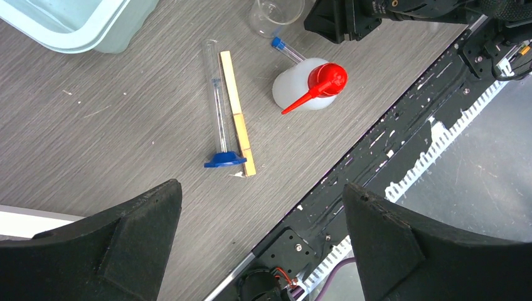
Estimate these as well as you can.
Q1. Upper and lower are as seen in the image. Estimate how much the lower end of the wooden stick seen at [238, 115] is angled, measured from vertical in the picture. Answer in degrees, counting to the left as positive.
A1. -13

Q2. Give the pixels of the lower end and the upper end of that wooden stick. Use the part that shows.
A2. [251, 175] and [223, 51]

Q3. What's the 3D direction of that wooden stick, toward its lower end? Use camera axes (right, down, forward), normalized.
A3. x=0.21, y=0.97, z=0.08

